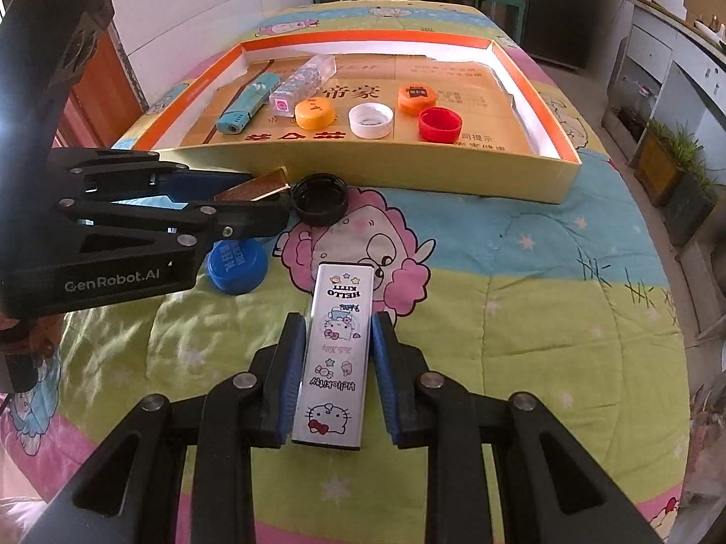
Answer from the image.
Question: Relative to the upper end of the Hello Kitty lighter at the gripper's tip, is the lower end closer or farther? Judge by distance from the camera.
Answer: closer

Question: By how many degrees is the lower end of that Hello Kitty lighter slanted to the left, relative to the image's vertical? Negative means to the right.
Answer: 7

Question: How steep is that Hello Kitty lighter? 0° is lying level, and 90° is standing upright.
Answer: 0 degrees

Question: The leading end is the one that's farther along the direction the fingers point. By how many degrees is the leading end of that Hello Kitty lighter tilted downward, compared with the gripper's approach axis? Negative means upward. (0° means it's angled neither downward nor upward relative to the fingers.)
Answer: -39

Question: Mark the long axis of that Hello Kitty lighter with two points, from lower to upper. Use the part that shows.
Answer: (325, 447) and (347, 263)

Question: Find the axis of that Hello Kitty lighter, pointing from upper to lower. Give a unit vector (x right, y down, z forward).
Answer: [-0.07, 0.86, -0.51]

